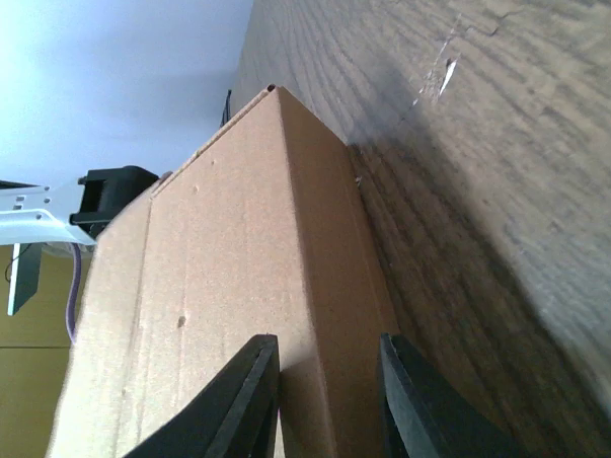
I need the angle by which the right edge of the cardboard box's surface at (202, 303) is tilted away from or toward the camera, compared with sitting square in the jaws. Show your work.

Normal (right, down, forward): x=-0.68, y=-0.37, z=-0.63
Line between the fingertips: x=1.00, y=0.00, z=-0.06
Result: 40 degrees toward the camera.

